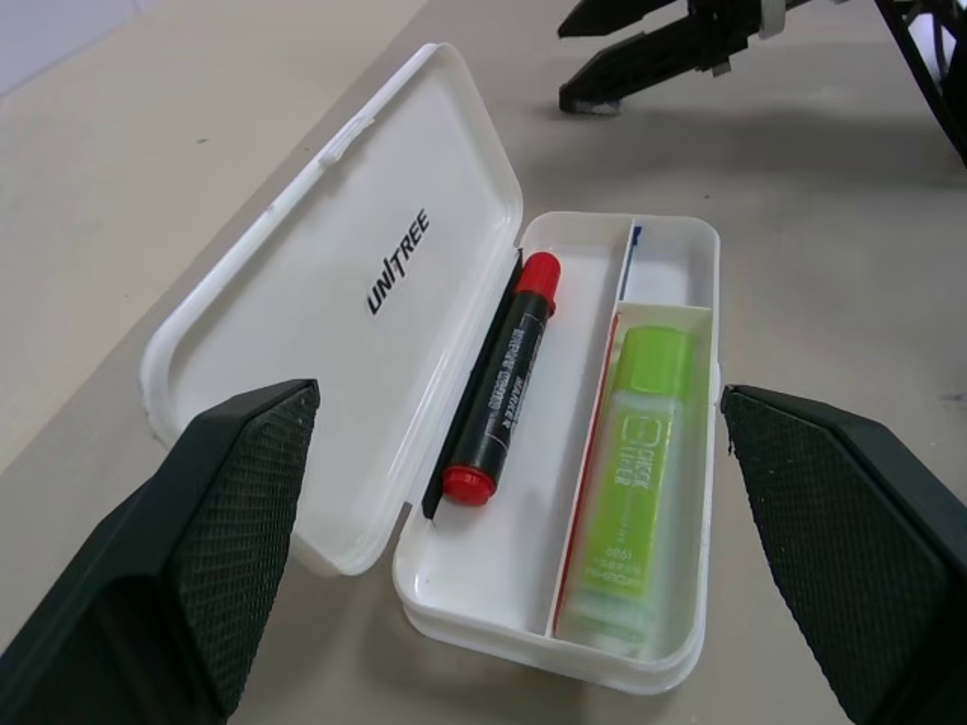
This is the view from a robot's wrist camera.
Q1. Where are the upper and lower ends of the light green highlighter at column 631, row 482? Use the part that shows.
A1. column 661, row 327 and column 596, row 648

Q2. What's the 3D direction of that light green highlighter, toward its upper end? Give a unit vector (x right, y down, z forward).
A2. x=0.32, y=-0.74, z=0.59

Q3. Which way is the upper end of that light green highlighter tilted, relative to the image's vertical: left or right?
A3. Right.

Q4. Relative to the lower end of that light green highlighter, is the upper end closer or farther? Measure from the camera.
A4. Farther.

